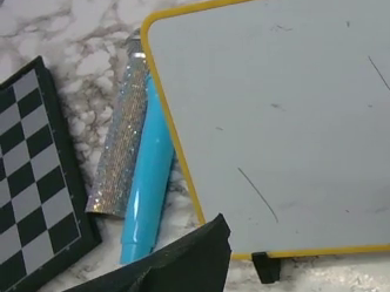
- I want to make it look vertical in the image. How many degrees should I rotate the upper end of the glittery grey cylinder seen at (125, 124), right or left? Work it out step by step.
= Ends: upper (144, 32); lower (107, 216)
Result: turn it left by 12°
